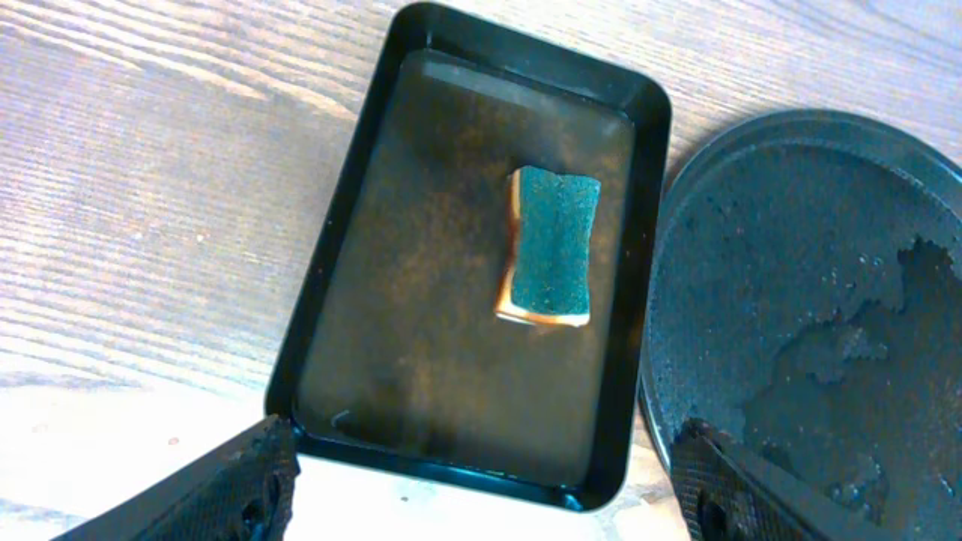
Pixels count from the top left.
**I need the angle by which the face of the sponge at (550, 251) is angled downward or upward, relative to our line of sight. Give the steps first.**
Normal (right, down, forward): (0.14, -0.24, -0.96)
Result: Up by 17°.

